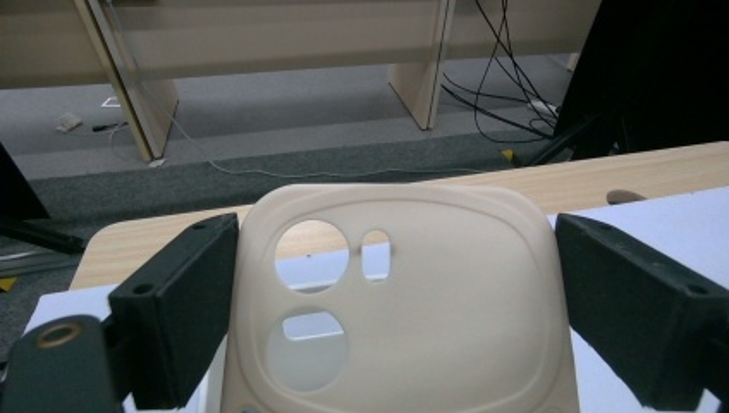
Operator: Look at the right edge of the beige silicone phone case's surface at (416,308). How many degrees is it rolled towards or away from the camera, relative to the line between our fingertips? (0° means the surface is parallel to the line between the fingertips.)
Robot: 0°
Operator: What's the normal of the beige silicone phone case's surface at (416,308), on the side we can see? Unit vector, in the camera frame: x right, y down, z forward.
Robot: (0.00, -0.12, -0.99)
